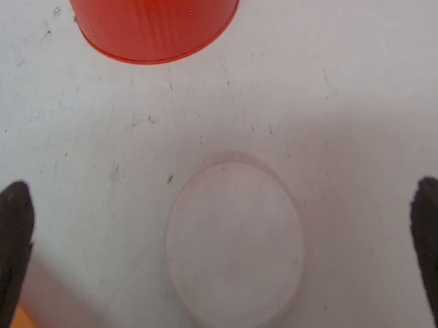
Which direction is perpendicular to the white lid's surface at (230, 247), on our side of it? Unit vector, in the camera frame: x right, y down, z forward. [-0.01, -0.39, -0.92]
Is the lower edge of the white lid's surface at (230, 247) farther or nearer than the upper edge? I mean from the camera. nearer
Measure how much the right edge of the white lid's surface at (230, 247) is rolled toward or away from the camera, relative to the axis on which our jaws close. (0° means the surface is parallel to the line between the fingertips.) 0°
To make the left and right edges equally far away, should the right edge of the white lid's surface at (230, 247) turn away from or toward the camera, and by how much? turn it toward the camera by 1°
